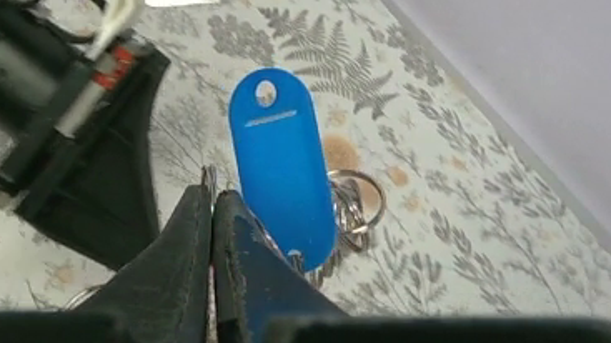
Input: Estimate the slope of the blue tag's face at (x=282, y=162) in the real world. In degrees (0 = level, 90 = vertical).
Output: 41 degrees
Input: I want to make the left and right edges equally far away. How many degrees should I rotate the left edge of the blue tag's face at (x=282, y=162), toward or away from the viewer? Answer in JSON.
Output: {"turn": "toward", "degrees": 6}
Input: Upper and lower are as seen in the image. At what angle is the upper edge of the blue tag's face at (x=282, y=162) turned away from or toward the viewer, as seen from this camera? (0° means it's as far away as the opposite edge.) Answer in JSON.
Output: {"direction": "away", "degrees": 1}
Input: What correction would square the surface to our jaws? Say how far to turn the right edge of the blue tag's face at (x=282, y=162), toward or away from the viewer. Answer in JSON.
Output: {"turn": "away", "degrees": 11}
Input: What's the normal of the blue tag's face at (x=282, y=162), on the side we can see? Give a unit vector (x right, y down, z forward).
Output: x=-0.07, y=0.00, z=-1.00
